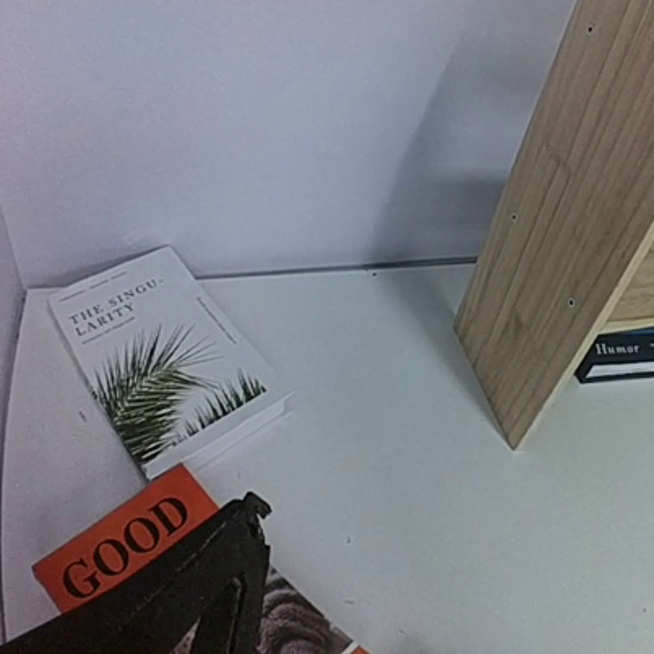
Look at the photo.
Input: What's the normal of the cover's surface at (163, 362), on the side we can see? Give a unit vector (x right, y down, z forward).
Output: x=0.09, y=-0.66, z=-0.74
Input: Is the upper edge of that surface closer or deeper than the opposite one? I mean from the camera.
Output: Deeper.
